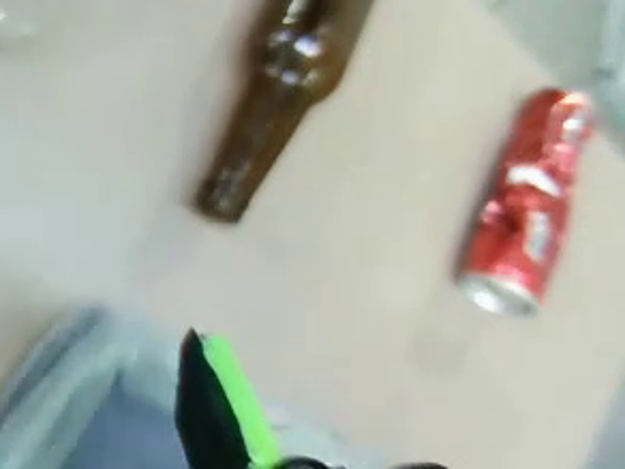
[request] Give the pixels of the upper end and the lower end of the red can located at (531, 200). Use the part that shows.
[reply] (560, 85) and (493, 312)
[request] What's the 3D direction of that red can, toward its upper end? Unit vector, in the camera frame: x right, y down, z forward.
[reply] x=0.39, y=-0.89, z=0.23
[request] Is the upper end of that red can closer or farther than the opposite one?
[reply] farther
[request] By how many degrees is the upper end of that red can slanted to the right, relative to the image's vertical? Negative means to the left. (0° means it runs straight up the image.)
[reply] 17
